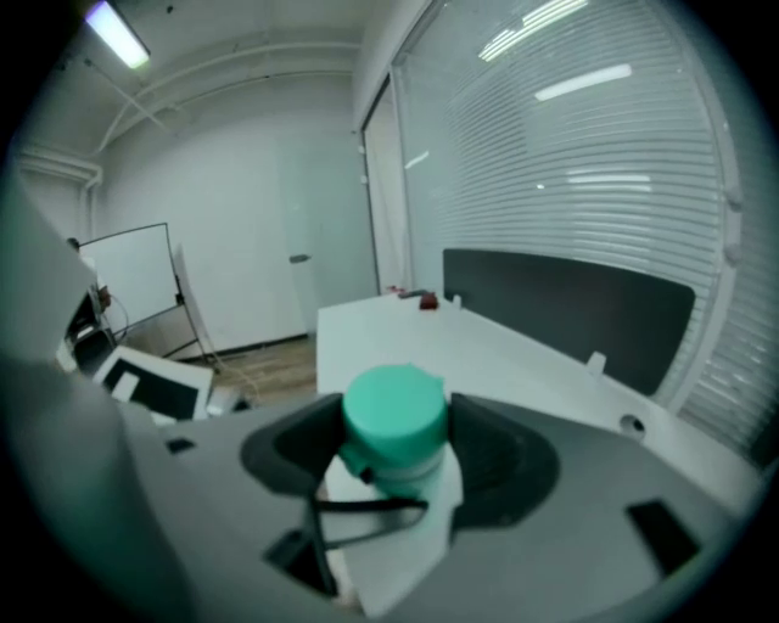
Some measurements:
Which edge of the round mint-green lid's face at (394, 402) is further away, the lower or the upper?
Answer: upper
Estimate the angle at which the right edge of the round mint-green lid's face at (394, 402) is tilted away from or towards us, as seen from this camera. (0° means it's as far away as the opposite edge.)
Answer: 1 degree away
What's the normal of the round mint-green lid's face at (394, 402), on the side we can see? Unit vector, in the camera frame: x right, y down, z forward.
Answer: x=0.00, y=-0.84, z=-0.55
